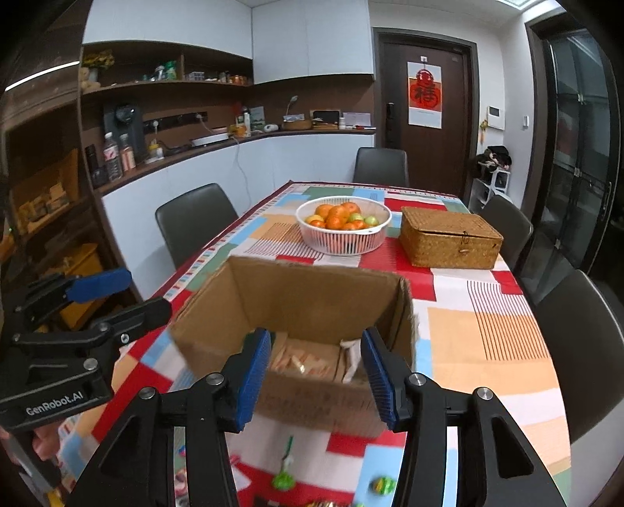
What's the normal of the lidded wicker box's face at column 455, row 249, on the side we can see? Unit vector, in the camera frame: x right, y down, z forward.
(-0.12, 0.48, -0.87)
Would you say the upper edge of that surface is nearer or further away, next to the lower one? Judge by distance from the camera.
Nearer.
